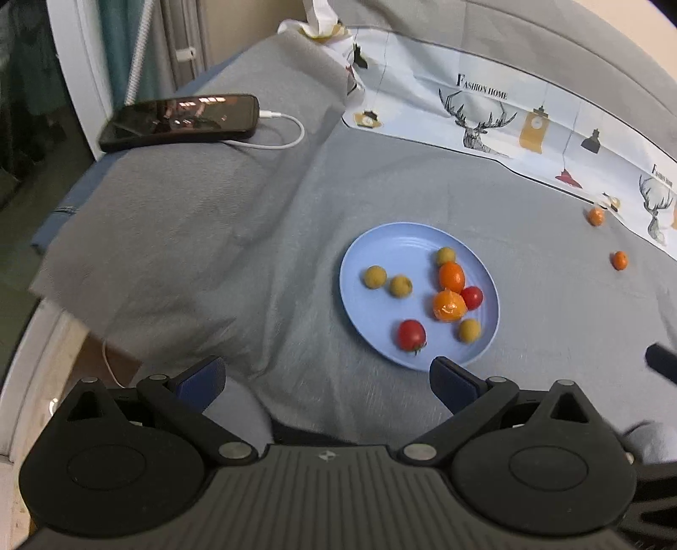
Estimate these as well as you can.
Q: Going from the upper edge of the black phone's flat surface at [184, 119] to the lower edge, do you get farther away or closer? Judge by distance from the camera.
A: closer
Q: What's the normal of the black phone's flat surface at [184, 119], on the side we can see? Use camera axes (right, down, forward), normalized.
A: [0.22, -0.48, -0.85]
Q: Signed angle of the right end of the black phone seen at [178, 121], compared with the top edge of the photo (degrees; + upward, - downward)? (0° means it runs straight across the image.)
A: 7
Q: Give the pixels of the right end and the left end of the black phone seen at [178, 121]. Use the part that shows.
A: [259, 115] and [98, 134]
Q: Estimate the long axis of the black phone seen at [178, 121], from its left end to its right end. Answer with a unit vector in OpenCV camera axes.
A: [0.95, -0.07, 0.29]
